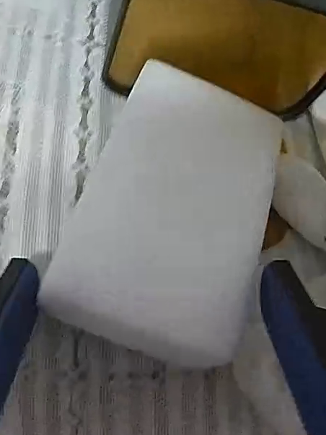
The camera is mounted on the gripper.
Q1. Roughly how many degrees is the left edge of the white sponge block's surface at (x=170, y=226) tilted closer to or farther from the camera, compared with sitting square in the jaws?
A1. closer to the camera by 8°

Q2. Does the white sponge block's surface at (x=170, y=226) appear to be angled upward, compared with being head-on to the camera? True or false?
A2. true

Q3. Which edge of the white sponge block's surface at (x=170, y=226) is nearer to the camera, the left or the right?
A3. the left edge

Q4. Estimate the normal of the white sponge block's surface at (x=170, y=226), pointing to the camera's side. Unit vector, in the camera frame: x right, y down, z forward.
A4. (0.18, -0.34, -0.92)

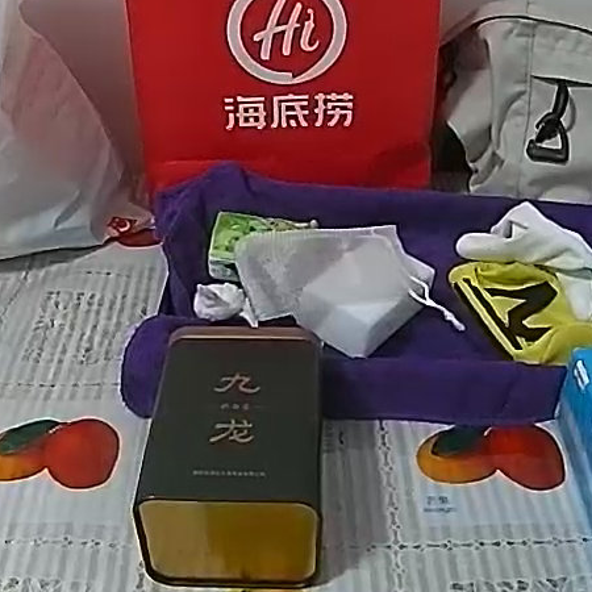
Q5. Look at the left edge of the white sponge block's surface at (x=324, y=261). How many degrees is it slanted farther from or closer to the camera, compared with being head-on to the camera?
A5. closer to the camera by 3°

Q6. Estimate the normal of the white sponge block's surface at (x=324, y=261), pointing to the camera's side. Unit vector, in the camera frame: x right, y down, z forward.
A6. (0.00, -0.77, -0.64)

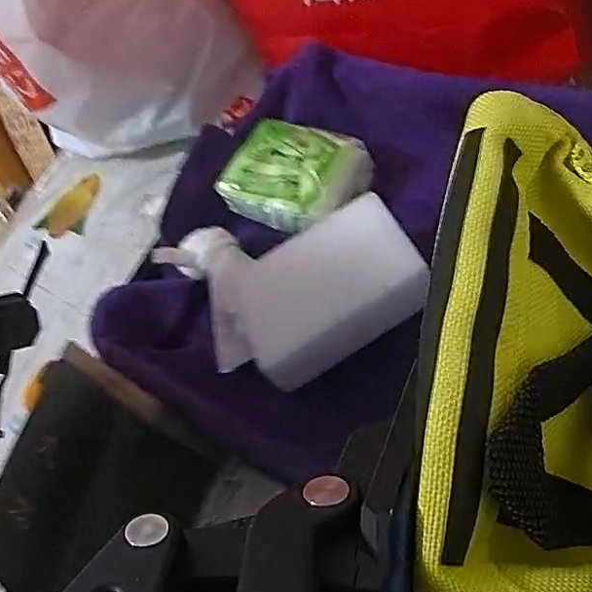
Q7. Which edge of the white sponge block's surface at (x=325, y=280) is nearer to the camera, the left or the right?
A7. the right edge

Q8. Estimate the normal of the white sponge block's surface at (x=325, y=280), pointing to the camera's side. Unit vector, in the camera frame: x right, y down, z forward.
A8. (-0.40, -0.42, -0.81)

